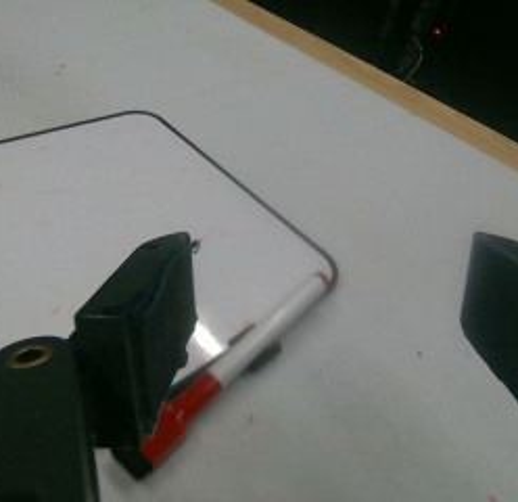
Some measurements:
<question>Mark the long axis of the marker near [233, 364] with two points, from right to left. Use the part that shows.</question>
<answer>[326, 276] and [126, 466]</answer>
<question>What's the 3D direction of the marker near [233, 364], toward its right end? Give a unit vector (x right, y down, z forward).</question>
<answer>x=0.63, y=-0.47, z=0.62</answer>
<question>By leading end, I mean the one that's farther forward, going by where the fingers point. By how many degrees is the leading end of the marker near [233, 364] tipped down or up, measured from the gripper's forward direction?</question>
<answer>Up by 17 deg</answer>
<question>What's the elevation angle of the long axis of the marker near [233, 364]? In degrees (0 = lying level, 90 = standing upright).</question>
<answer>1 deg</answer>
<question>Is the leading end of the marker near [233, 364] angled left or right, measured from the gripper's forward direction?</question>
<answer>Right</answer>
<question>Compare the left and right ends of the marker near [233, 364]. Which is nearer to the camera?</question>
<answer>Left</answer>
